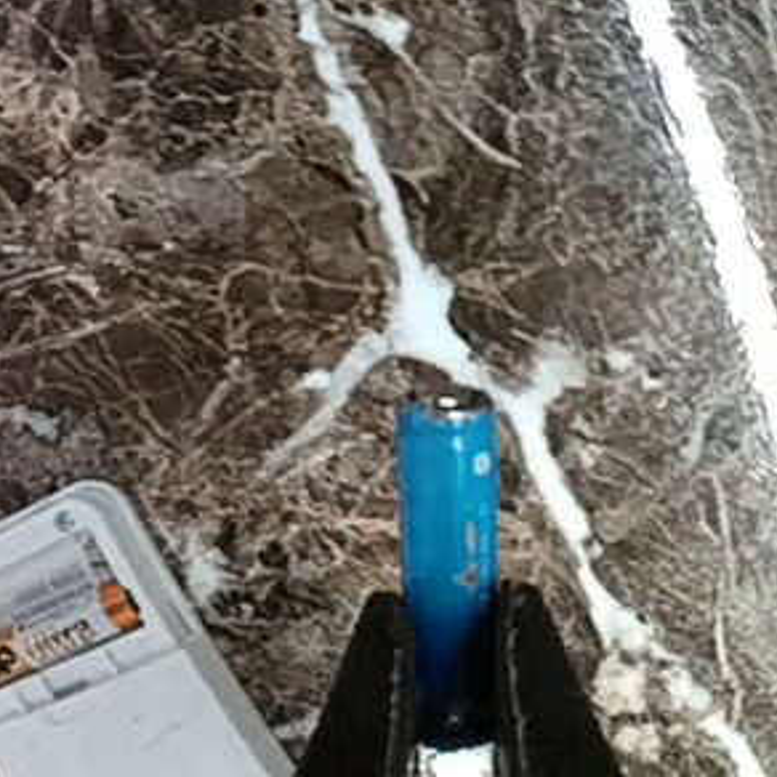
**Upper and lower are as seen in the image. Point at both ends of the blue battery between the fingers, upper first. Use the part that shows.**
(446, 392) and (457, 746)

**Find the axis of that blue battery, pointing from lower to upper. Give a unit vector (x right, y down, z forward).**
x=-0.04, y=-0.95, z=-0.30

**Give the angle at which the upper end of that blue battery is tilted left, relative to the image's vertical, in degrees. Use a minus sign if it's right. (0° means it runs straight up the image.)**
2

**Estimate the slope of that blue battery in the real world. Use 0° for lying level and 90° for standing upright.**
13 degrees

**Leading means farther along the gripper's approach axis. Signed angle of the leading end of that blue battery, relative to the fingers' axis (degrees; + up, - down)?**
68

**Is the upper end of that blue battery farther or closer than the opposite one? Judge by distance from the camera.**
closer

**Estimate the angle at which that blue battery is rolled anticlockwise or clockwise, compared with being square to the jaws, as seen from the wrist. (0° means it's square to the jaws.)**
anticlockwise by 1 degree

